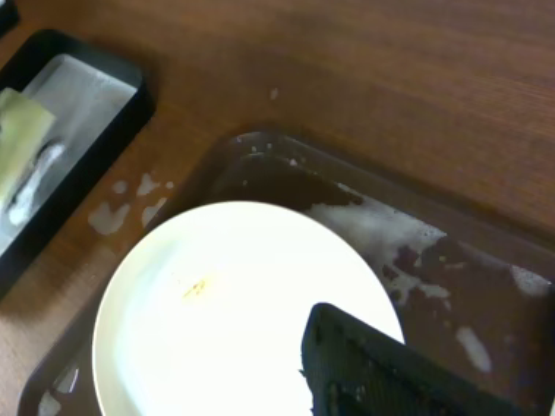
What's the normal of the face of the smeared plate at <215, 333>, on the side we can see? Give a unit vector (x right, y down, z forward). (-0.19, -0.38, -0.90)
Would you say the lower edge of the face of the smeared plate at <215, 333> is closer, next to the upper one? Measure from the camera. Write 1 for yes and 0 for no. 1
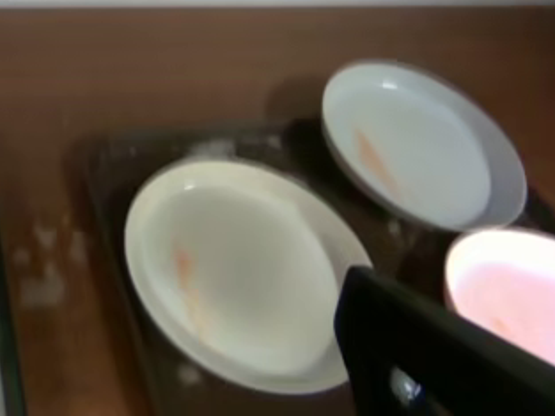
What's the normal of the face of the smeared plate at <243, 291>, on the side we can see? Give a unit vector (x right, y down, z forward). (0.39, -0.59, -0.71)
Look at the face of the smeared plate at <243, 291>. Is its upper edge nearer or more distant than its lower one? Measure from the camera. More distant
